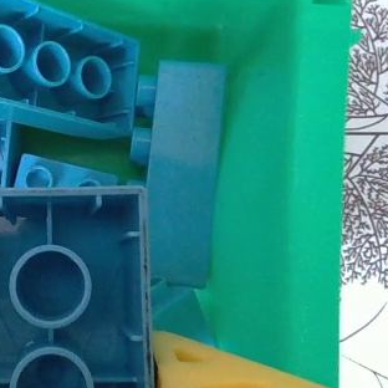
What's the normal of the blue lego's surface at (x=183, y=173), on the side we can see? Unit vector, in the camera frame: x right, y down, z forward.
x=0.16, y=-0.07, z=-0.98
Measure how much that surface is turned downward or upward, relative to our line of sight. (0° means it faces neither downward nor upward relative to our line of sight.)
7 degrees up
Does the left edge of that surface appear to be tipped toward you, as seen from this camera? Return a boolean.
true
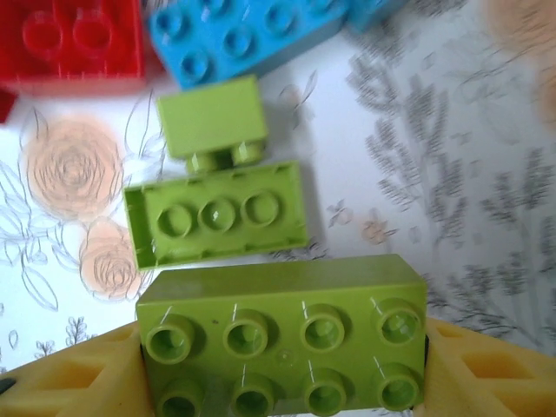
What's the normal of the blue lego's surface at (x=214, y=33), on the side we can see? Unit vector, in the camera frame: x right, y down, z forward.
x=0.05, y=0.08, z=-1.00
